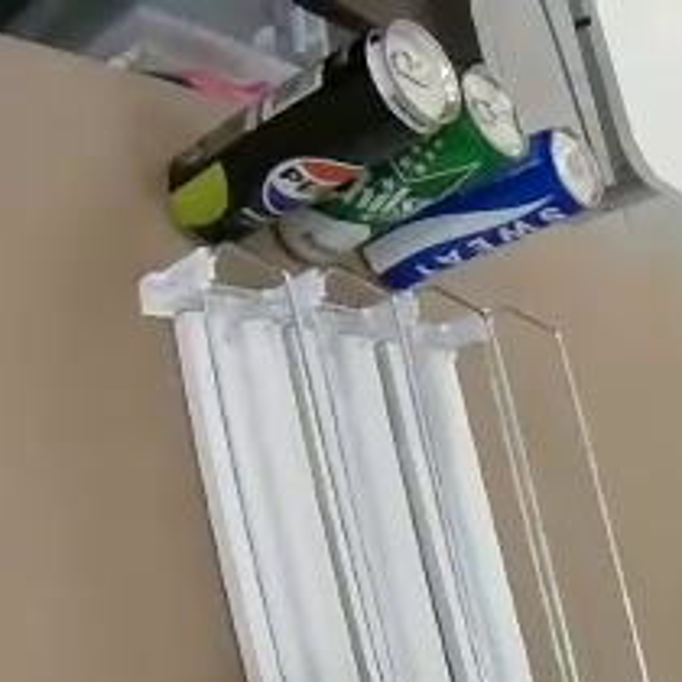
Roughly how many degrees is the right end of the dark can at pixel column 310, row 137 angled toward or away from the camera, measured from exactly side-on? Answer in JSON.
{"direction": "toward", "degrees": 30}
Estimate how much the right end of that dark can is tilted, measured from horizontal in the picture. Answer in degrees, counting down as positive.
-32
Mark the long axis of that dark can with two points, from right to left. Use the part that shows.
column 447, row 58 and column 177, row 223
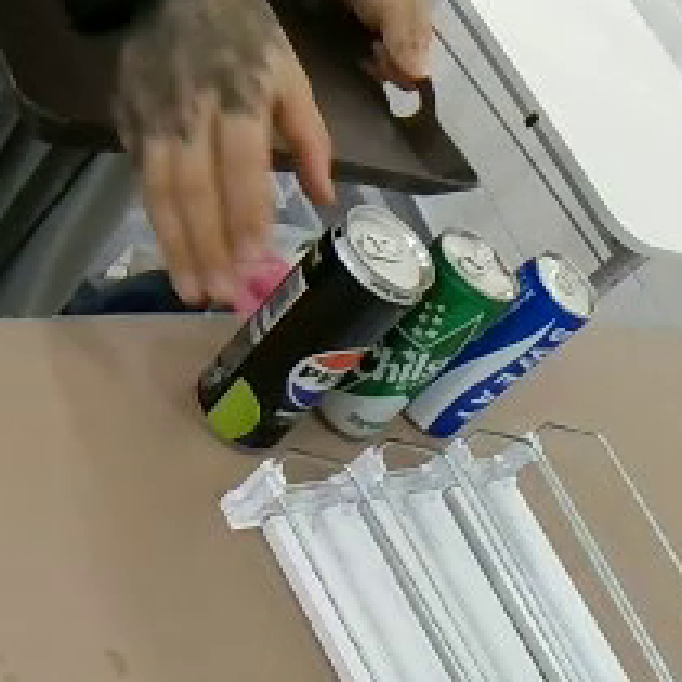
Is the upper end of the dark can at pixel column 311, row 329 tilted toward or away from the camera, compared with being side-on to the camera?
toward
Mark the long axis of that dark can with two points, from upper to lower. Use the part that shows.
column 412, row 230 and column 214, row 431
